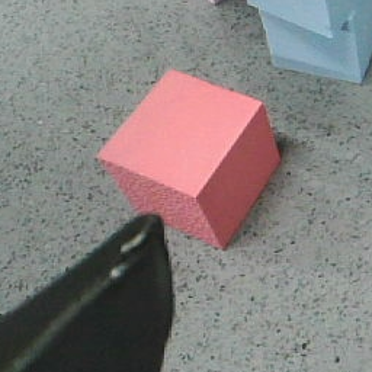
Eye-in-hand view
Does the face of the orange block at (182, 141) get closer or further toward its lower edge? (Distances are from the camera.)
closer
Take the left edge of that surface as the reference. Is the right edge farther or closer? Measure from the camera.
closer
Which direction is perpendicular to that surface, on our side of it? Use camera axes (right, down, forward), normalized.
x=-0.26, y=-0.49, z=-0.83
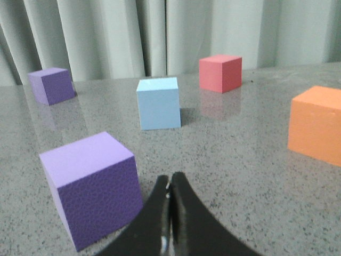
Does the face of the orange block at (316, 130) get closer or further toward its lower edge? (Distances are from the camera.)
further
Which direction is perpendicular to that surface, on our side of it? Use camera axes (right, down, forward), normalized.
x=-0.75, y=0.34, z=-0.56
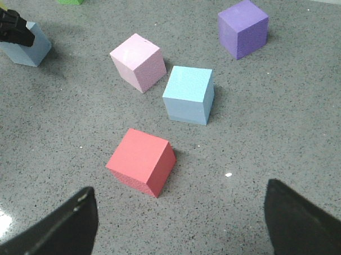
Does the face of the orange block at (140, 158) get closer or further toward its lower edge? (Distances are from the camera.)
closer
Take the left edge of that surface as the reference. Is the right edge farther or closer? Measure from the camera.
closer
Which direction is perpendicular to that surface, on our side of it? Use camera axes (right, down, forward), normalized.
x=-0.18, y=-0.51, z=-0.84
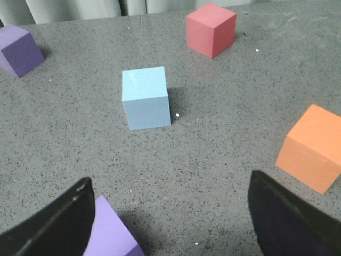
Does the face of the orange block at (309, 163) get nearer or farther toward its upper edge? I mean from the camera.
nearer
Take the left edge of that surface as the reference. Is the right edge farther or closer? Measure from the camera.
closer
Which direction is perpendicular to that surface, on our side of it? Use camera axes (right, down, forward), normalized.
x=-0.69, y=0.60, z=-0.40
